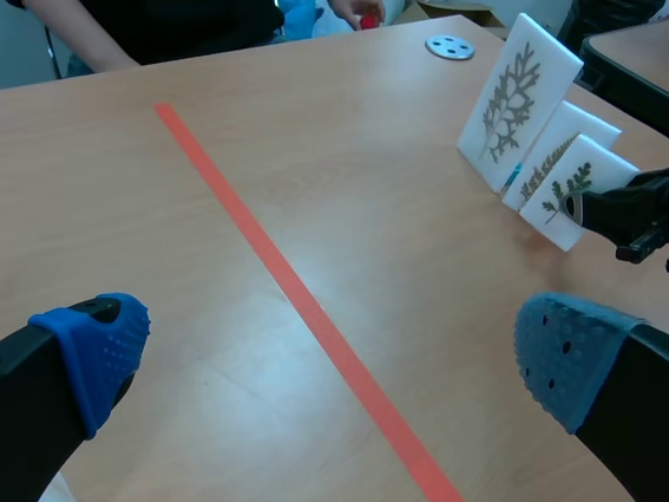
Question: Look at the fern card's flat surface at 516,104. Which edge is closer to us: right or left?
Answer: The right edge

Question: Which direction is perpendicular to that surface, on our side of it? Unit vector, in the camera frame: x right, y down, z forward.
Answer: [-0.90, 0.09, -0.43]

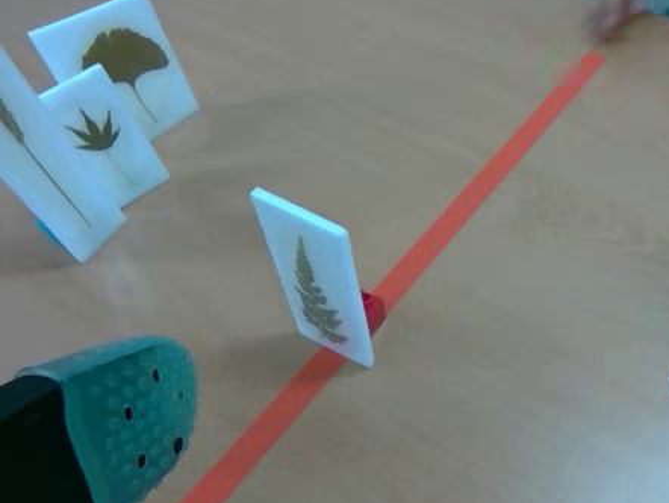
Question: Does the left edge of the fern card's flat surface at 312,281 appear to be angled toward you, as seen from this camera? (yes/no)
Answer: No

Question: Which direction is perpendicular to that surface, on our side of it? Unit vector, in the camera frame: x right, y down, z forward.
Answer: [-0.58, 0.65, -0.49]

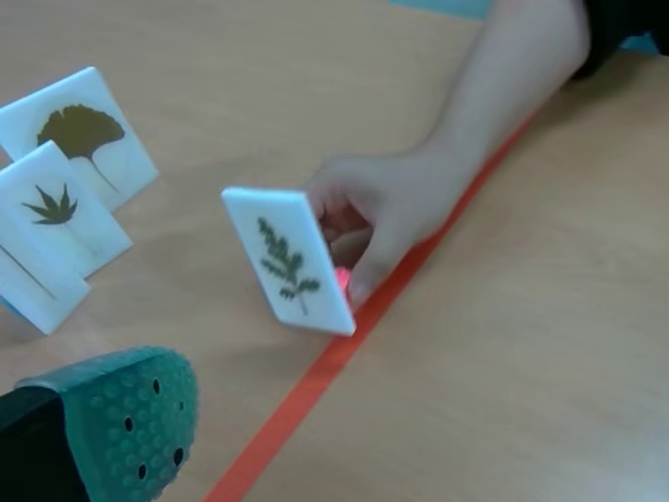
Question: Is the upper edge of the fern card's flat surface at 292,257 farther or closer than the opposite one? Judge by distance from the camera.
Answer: Closer

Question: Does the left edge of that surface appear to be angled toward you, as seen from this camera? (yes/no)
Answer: No

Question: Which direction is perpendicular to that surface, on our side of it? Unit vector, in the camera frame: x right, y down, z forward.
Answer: [-0.49, 0.51, -0.70]

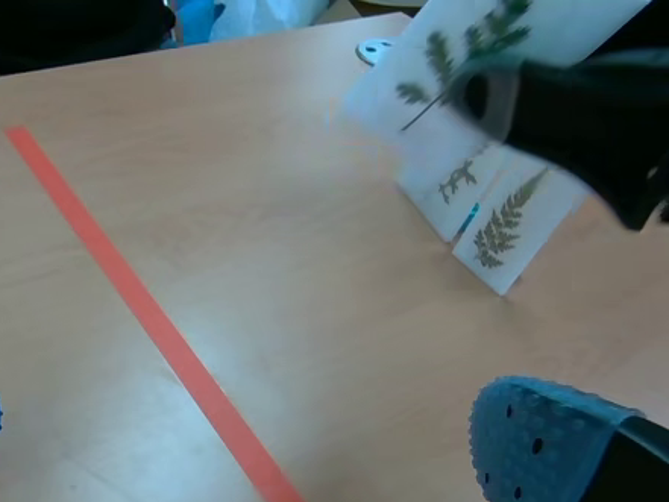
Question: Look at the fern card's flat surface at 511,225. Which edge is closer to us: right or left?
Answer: The right edge

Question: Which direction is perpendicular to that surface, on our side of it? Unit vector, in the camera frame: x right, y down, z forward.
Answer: [-0.76, 0.14, -0.63]

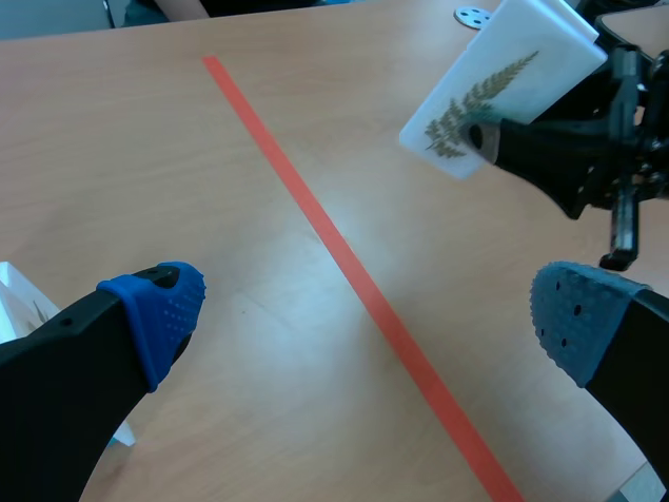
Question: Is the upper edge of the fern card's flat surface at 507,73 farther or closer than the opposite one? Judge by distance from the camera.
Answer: Closer

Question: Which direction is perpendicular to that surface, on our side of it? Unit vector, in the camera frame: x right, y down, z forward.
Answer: [-0.30, 0.79, -0.54]

